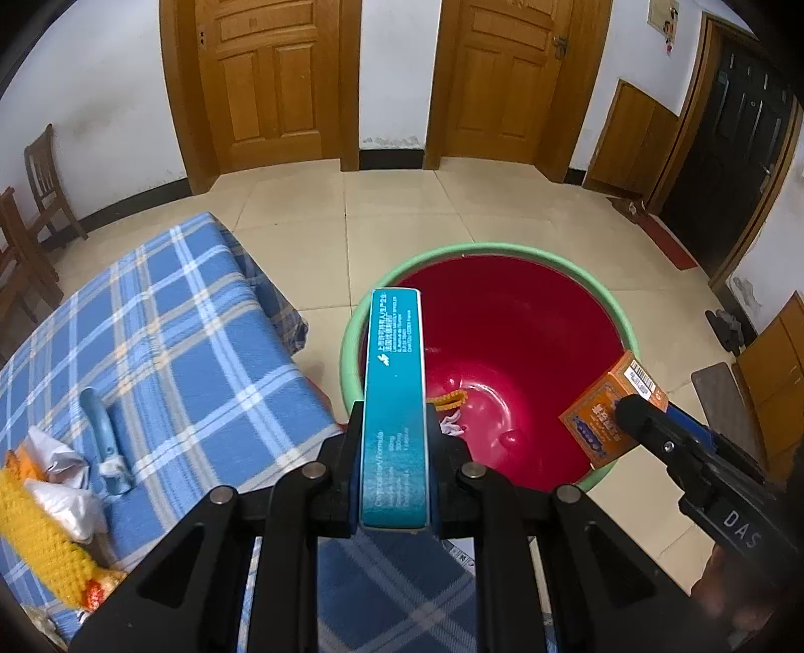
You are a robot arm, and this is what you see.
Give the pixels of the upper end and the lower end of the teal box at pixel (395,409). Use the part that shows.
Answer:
(398,288) and (391,530)
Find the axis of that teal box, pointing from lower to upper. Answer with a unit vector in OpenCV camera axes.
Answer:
(0.01, -0.79, 0.61)
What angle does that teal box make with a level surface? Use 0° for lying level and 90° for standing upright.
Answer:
0 degrees
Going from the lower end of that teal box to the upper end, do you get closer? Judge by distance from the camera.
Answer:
No
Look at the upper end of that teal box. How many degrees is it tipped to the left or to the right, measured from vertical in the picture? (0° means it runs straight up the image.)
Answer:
2 degrees right
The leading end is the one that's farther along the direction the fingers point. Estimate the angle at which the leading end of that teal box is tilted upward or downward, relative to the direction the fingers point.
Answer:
38 degrees up
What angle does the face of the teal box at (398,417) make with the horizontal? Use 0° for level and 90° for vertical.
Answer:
2 degrees
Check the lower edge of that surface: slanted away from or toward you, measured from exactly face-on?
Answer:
Toward
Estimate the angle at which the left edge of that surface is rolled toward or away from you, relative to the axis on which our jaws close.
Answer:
0 degrees
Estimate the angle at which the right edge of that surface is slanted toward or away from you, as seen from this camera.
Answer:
1 degree away
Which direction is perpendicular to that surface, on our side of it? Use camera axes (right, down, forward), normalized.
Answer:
(0.03, -0.61, -0.79)
